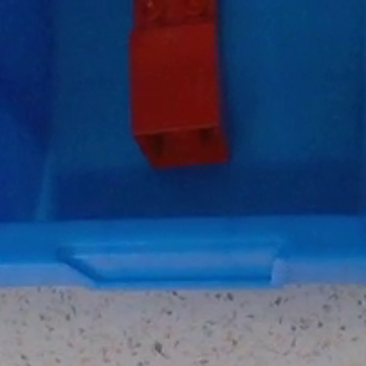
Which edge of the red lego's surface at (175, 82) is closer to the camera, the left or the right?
right
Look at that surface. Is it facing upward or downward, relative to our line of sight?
up
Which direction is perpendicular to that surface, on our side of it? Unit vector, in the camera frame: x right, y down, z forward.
x=-0.16, y=-0.38, z=-0.91
